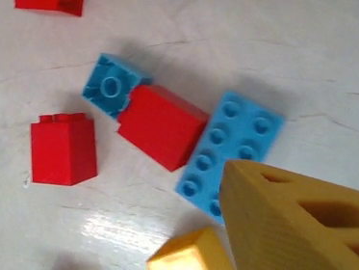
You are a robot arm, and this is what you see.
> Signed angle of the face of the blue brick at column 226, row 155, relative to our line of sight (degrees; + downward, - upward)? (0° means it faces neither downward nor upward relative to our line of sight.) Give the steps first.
Normal (right, down, forward): x=-0.33, y=0.09, z=-0.94
Result: 8
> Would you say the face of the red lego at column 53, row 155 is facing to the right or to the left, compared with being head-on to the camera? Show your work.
Normal (right, down, forward): x=-0.32, y=0.10, z=-0.94
Result: Left
